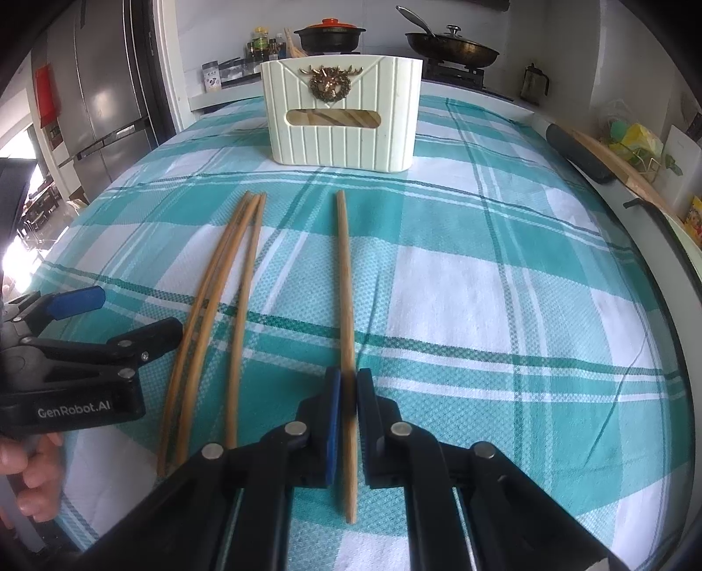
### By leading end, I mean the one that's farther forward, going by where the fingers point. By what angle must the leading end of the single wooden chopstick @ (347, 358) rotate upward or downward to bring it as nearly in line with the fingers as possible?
Turn it down by 39°

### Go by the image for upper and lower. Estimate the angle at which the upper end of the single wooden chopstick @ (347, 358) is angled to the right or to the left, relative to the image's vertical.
Left by 2°

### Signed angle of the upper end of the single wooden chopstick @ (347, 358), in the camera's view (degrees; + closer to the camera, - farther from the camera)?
-38

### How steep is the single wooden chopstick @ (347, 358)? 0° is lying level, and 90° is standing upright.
1°

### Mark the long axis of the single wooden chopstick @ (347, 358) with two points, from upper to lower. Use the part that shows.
(342, 190) and (352, 523)

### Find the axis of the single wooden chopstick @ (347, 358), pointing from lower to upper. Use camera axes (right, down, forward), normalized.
(-0.04, -0.76, 0.64)

